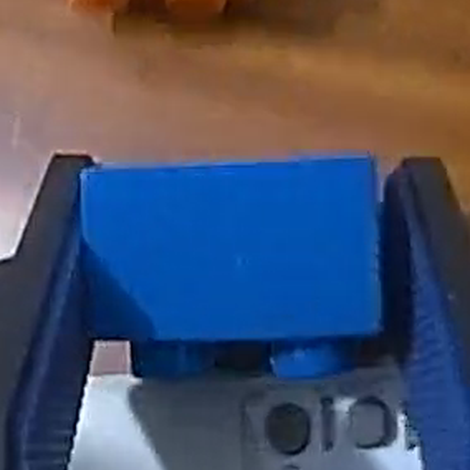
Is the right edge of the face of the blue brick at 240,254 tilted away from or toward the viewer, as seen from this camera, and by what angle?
toward by 10 deg
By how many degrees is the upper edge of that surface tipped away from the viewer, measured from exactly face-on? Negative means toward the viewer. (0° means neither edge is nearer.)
-2
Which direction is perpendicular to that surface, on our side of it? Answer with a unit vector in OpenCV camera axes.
[-0.17, 0.01, -0.99]
